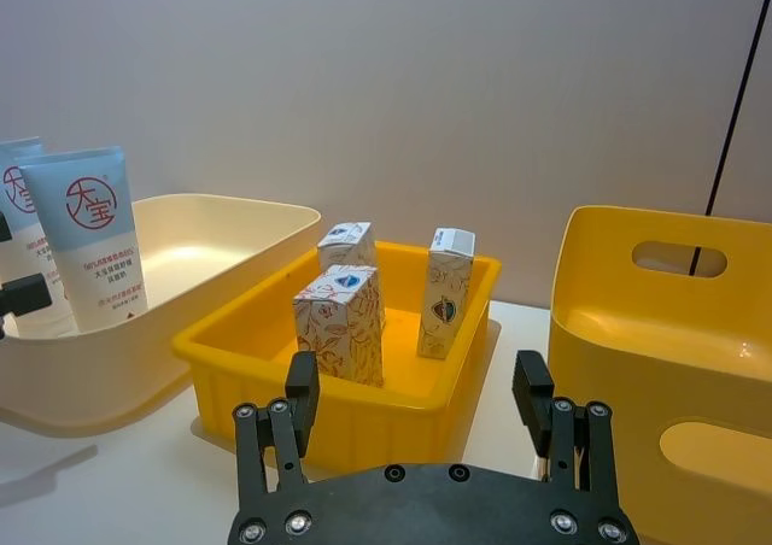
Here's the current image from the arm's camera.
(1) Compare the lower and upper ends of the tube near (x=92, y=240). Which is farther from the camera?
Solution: lower
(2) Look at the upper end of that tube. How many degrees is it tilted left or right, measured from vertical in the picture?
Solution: 14° left
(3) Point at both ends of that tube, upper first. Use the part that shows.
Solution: (x=71, y=150) and (x=113, y=325)
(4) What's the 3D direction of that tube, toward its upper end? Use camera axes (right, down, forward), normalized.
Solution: (0.06, -0.89, -0.46)
